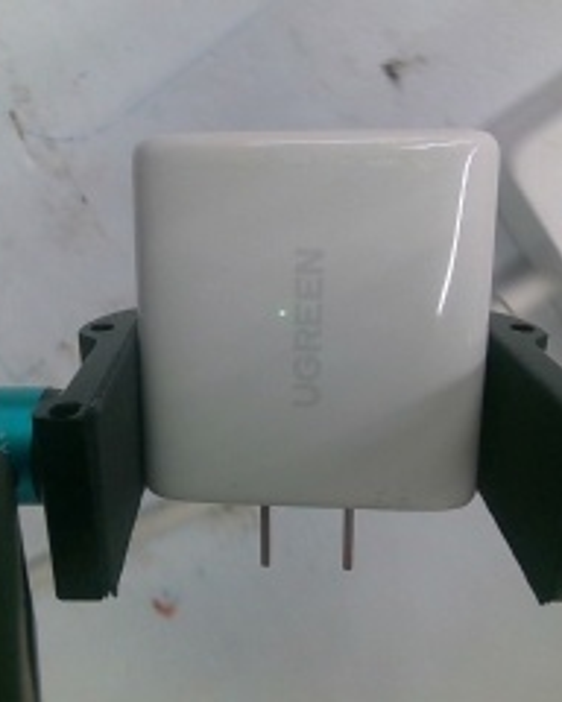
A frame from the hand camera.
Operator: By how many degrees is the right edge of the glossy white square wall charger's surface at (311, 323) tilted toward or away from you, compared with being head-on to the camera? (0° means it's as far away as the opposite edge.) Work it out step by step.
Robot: Normal (right, down, forward): (0.00, 0.21, -0.98)
Result: Away from me by 3 degrees
